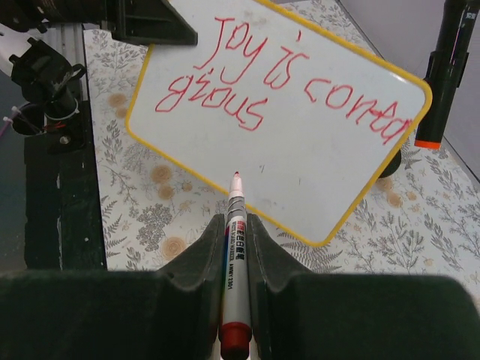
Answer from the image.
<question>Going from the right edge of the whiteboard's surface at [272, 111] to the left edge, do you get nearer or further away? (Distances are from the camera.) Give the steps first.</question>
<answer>Normal (right, down, forward): [-0.28, 0.23, -0.93]
Result: further away</answer>
